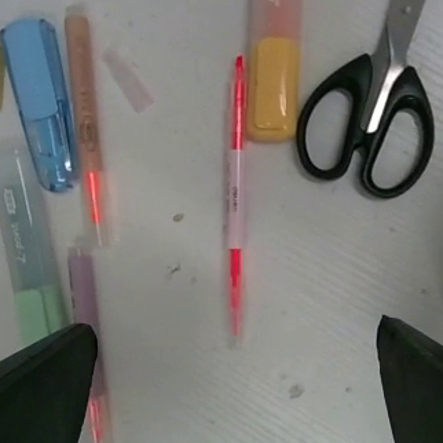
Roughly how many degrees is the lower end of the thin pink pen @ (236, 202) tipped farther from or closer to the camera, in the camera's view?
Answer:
farther by 2 degrees
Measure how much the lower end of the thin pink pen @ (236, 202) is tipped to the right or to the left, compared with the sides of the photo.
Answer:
left by 1 degree
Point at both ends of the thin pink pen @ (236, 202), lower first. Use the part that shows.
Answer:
(235, 341) and (238, 56)
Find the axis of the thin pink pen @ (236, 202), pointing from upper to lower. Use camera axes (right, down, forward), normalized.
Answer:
(-0.01, 1.00, 0.06)
